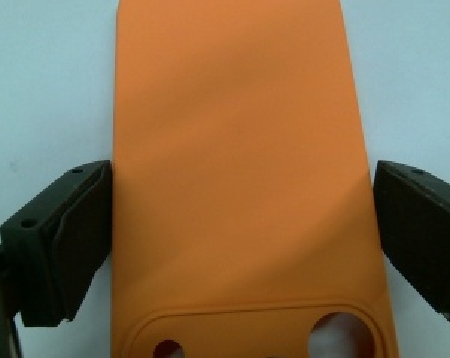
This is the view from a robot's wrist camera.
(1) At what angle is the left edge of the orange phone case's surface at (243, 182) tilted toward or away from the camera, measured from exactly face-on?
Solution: 4° toward
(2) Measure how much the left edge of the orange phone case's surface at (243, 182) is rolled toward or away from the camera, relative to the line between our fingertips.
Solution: 0°
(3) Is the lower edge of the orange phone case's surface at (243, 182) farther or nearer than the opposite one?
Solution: Nearer
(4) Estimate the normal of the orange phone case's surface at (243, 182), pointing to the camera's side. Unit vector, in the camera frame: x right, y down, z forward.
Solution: (0.01, -0.24, -0.97)
